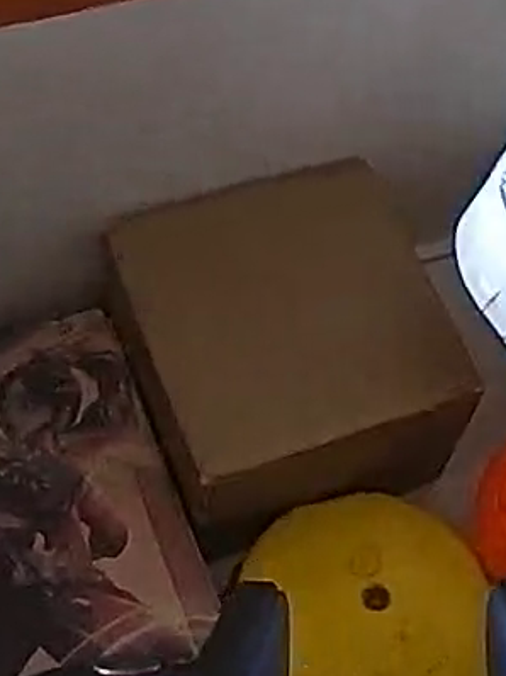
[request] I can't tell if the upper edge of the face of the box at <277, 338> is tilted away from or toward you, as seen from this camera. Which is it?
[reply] away from me
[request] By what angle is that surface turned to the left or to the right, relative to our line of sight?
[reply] to the right by 7°
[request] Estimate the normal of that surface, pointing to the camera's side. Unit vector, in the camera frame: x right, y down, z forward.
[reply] x=0.09, y=-0.49, z=-0.87
